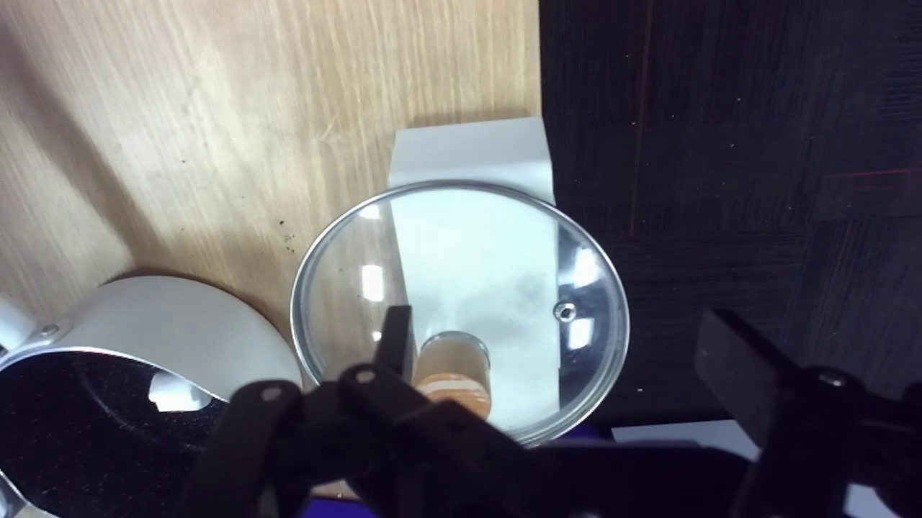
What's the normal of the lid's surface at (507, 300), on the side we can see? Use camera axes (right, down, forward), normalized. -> [-0.14, 0.50, -0.85]
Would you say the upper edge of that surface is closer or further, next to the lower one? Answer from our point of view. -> closer
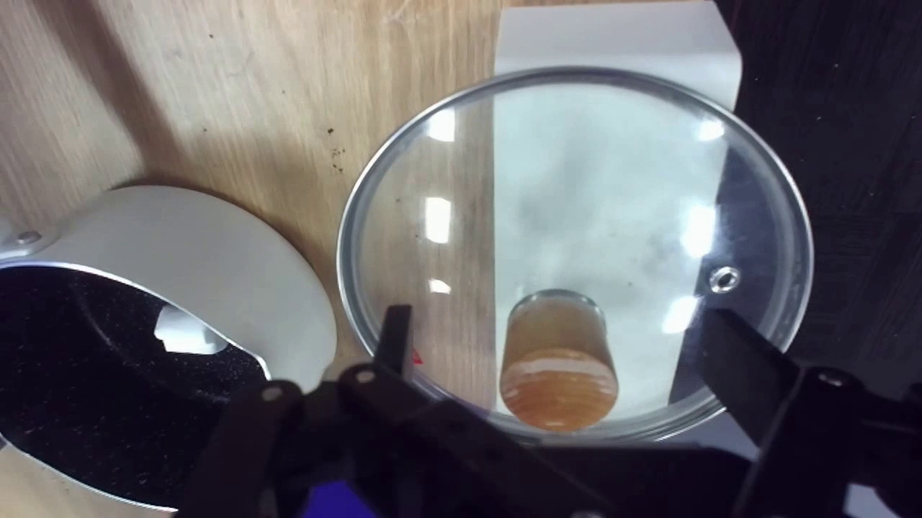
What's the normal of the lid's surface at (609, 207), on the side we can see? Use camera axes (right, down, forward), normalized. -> [-0.23, 0.55, -0.80]
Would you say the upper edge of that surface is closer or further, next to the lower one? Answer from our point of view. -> closer
